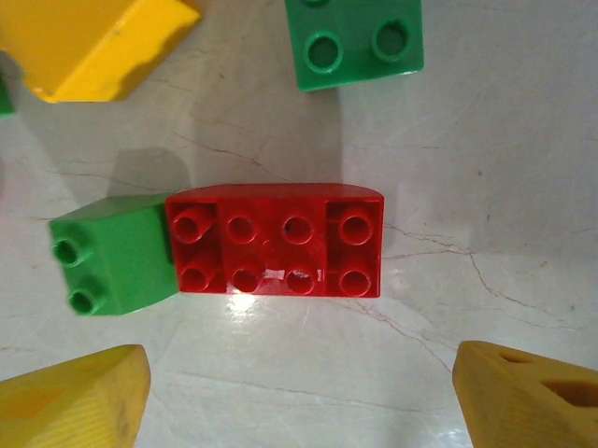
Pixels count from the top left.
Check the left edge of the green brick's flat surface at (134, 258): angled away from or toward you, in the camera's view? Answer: toward me
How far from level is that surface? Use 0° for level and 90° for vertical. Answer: 53 degrees
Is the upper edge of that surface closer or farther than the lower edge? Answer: closer
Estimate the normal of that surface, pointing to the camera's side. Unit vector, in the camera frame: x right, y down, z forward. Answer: x=0.72, y=0.15, z=-0.68
